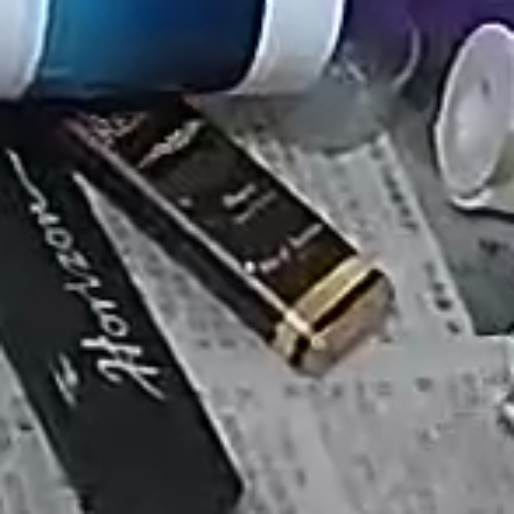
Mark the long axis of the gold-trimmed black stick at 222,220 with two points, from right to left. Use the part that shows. 364,342 and 79,99
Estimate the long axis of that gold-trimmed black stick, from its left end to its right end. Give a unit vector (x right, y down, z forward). (0.76, 0.63, -0.16)
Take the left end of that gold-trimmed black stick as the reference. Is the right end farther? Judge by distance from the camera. no
